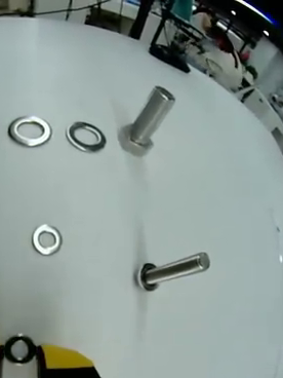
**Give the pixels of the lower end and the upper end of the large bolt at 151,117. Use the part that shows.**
133,144 and 167,90

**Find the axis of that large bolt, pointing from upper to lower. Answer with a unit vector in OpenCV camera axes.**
[-0.53, 0.51, 0.68]

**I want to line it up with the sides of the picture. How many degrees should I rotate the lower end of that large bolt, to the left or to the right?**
Turn it 33° right

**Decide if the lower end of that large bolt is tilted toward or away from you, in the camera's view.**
Away

